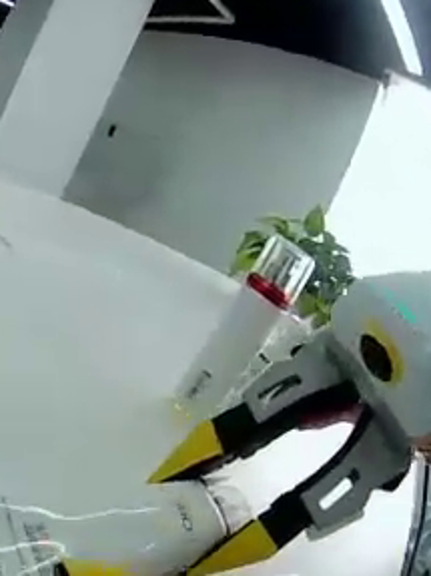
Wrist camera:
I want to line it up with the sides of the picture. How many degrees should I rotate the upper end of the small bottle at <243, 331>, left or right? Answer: Turn it left by 34 deg.
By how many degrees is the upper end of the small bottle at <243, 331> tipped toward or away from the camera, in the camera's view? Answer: Toward the camera by 4 deg.
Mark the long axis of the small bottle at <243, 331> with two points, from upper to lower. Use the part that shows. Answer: <297, 246> and <183, 411>
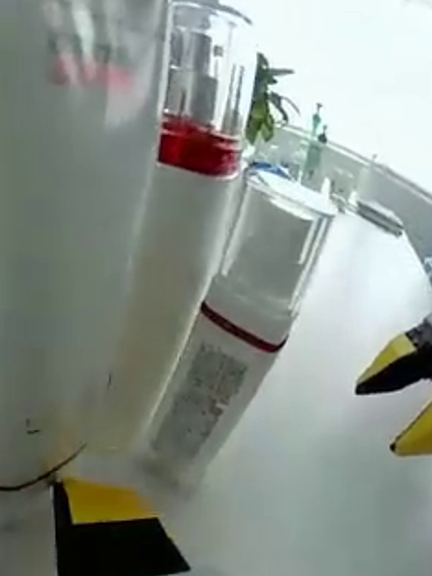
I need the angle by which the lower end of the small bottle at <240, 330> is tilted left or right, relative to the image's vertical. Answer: Left by 25 deg.
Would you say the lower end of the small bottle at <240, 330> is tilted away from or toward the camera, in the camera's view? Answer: Away from the camera.
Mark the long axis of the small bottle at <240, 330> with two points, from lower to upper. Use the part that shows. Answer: <163, 469> and <295, 182>
